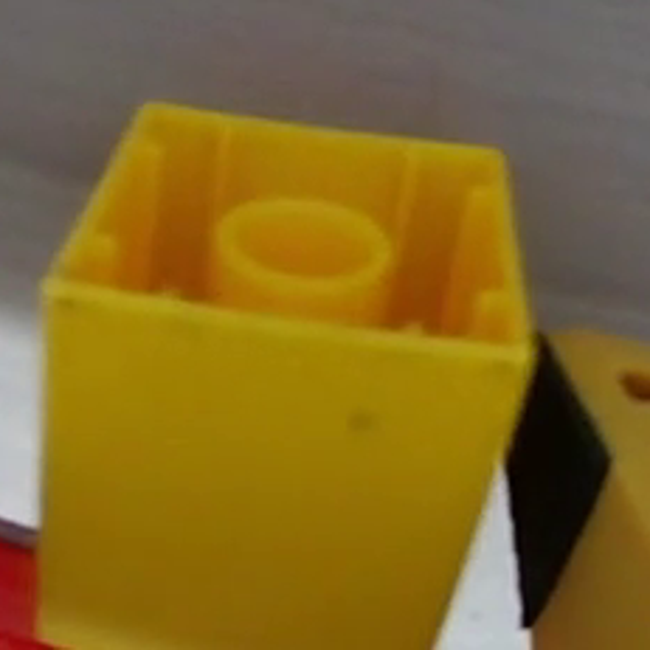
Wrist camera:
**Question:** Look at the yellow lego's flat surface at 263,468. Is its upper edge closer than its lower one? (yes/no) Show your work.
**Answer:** Normal (right, down, forward): (-0.09, 0.53, -0.85)
Result: Yes.

